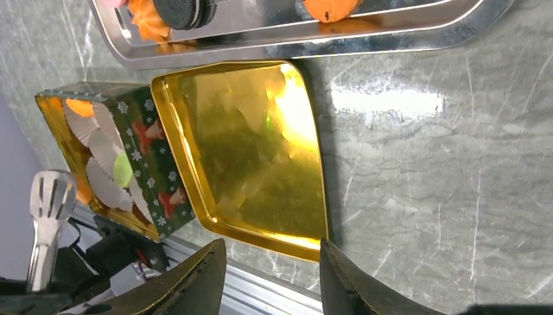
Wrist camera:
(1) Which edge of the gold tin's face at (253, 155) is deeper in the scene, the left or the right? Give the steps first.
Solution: Normal (right, down, forward): [-0.58, 0.40, -0.71]
Result: left
